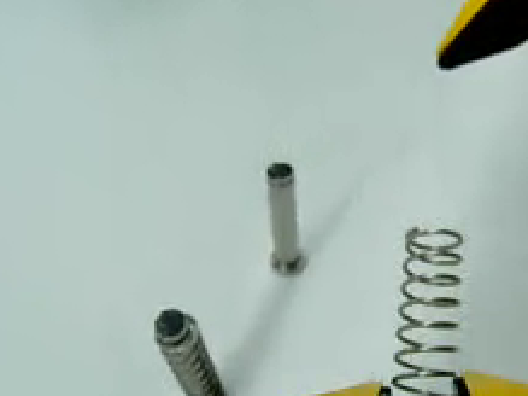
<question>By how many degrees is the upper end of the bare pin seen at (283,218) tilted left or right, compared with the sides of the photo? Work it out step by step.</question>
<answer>Ends: upper (279,162); lower (289,274)
Result: 5 degrees left</answer>
